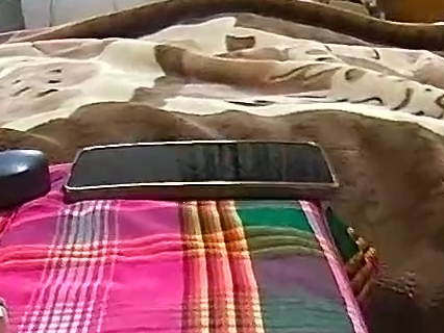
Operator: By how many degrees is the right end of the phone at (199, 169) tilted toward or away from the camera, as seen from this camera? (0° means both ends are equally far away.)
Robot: toward by 2 deg
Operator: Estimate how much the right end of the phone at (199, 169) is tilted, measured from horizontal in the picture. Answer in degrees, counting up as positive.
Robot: 0
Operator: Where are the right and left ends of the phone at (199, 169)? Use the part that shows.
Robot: (338, 174) and (61, 176)
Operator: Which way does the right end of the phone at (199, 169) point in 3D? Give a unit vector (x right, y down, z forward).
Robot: (1.00, -0.02, -0.01)
